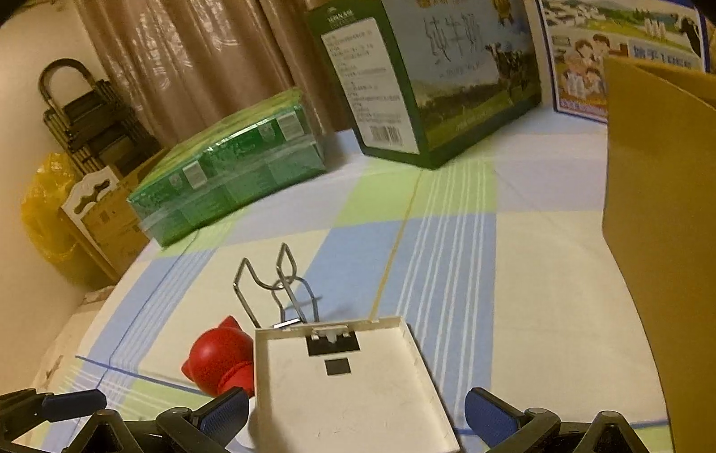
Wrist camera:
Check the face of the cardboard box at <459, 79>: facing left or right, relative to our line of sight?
Right
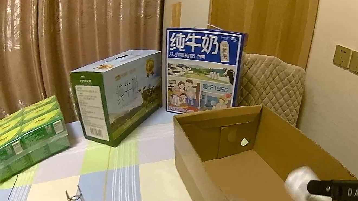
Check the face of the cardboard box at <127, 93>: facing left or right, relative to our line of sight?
Right
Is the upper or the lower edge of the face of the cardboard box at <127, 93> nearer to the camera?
Upper
